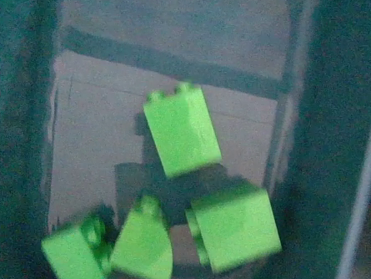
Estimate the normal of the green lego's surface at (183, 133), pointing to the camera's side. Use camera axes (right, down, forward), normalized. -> (0.06, 0.04, -1.00)
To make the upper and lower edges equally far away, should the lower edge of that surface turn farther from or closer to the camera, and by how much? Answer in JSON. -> {"turn": "closer", "degrees": 1}
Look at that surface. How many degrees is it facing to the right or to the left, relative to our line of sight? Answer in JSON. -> {"direction": "right", "degrees": 3}
